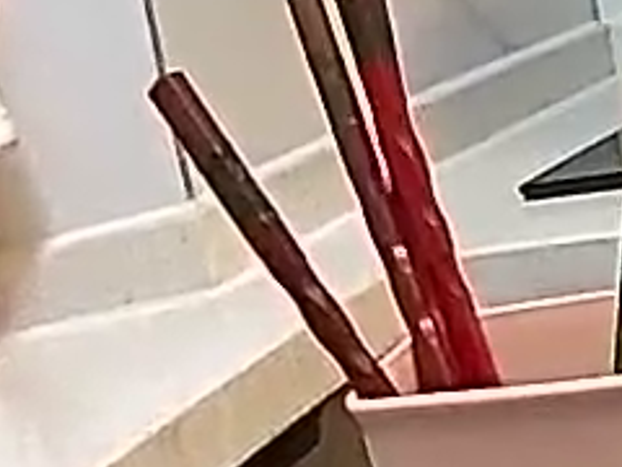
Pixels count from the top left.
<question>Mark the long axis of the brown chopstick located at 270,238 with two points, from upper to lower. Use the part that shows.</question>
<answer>157,75 and 386,402</answer>
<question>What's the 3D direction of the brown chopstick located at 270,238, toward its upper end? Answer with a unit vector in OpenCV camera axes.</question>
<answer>(-0.59, -0.81, -0.02)</answer>
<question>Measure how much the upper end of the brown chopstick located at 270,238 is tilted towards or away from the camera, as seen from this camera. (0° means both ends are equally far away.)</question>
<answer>0°.</answer>
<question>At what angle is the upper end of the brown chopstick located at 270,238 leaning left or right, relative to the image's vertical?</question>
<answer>35° left.</answer>
